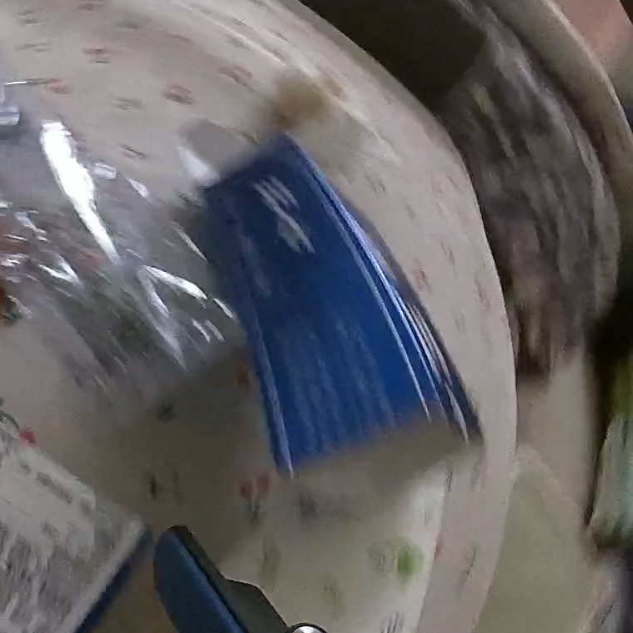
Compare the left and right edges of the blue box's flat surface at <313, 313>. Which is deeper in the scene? The left edge.
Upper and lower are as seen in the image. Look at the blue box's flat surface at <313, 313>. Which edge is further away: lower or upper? The upper edge.
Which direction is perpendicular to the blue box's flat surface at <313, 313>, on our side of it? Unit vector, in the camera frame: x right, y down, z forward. x=-0.25, y=-0.53, z=-0.81
